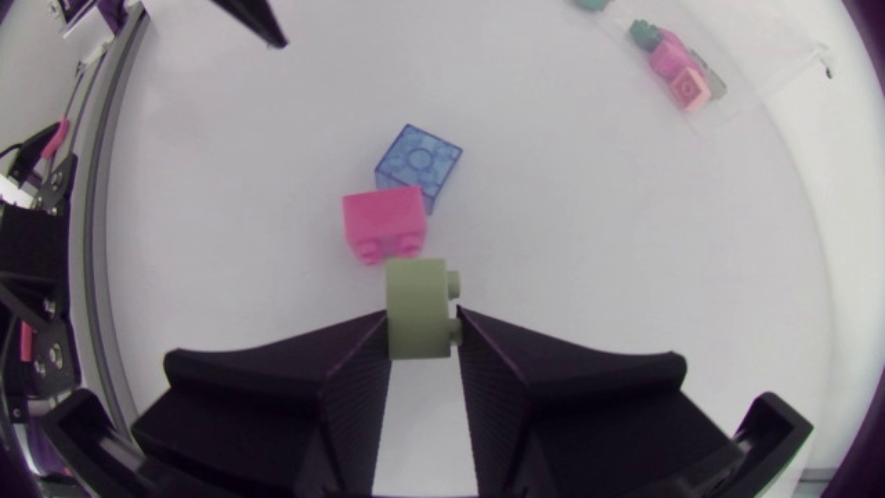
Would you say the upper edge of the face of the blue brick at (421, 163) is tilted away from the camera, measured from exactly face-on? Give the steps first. Normal (right, down, forward): [0.12, -0.25, -0.96]
Result: yep
